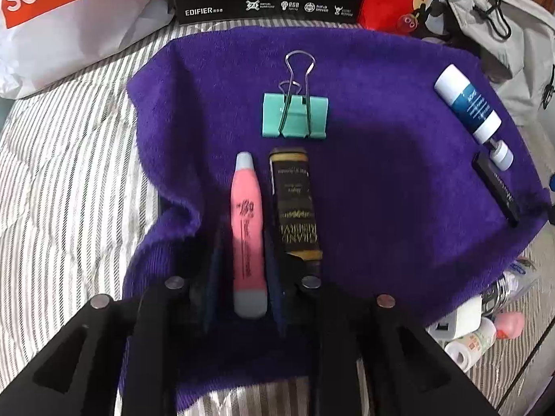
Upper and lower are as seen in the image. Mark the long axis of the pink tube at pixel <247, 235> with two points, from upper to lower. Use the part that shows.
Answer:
<242, 152> and <251, 318>
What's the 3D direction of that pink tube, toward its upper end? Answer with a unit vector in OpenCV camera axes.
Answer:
[-0.11, -0.95, 0.31]
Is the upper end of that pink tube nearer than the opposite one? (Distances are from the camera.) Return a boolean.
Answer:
False
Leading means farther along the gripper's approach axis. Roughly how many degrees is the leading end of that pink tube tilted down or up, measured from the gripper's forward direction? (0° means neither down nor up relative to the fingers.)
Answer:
48 degrees up
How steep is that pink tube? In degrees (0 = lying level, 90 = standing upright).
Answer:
1 degree
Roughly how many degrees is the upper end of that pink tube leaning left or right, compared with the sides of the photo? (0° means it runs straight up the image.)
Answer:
3 degrees left
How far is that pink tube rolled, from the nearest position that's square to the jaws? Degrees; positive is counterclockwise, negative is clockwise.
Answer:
4
